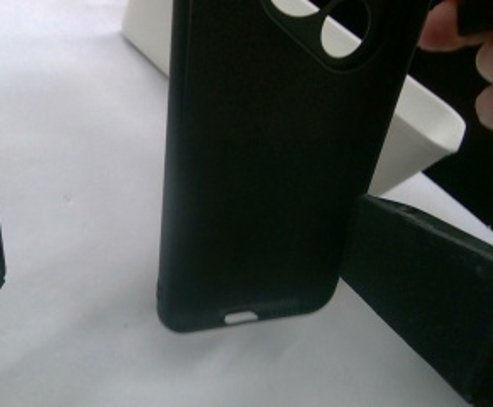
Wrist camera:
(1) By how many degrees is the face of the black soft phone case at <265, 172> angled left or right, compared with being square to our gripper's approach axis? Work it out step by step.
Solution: Normal (right, down, forward): x=0.38, y=0.43, z=-0.82
Fingers: x=-0.28, y=-0.30, z=0.91
Result: right by 7 degrees
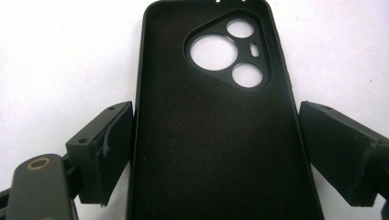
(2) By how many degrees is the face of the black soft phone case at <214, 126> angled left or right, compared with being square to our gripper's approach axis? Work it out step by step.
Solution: Normal (right, down, forward): x=-0.02, y=-0.42, z=-0.91
Fingers: x=0.00, y=-0.30, z=0.95
Result: left by 1 degree
